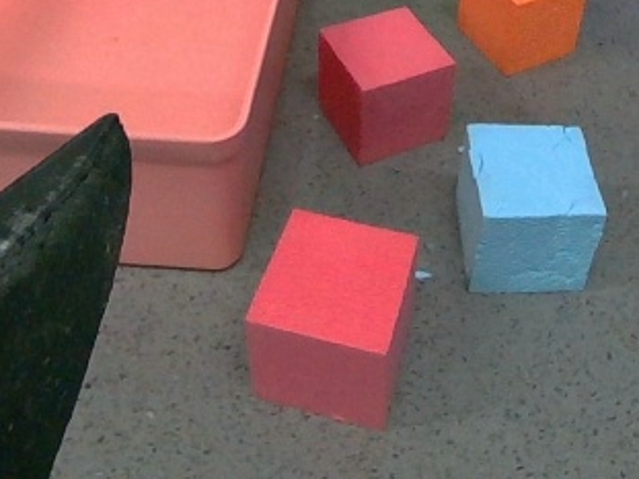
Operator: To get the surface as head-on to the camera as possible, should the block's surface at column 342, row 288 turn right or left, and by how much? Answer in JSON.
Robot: {"turn": "none", "degrees": 0}
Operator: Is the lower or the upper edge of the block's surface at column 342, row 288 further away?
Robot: The upper edge.
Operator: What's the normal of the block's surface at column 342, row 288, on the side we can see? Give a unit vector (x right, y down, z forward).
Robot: (-0.02, -0.62, -0.78)
